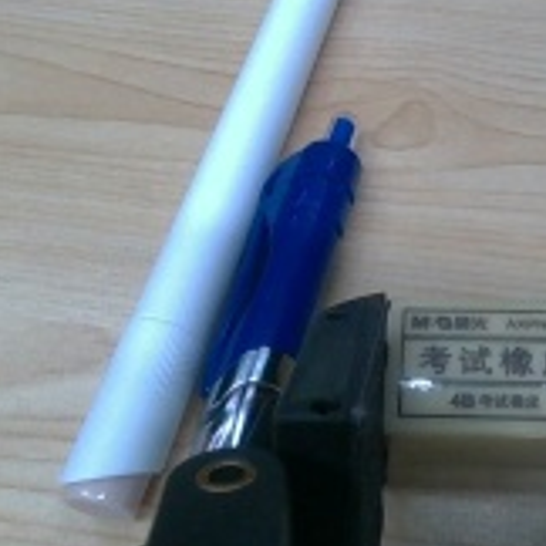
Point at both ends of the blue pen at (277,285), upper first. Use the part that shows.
(335,114) and (219,457)
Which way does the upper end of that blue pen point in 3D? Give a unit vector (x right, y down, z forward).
[0.28, -0.81, 0.51]
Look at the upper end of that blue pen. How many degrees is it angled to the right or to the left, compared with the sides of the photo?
right by 19°
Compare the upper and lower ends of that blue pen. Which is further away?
upper
